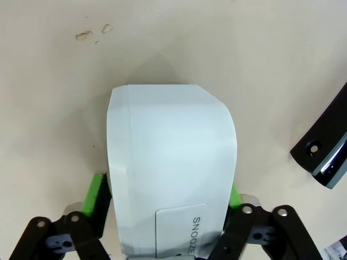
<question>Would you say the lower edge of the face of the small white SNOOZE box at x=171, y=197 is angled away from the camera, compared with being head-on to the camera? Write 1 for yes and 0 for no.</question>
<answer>1</answer>
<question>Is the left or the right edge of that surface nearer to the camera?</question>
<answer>Left.</answer>
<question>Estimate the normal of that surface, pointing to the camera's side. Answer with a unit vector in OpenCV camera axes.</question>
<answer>x=0.23, y=0.32, z=-0.92</answer>
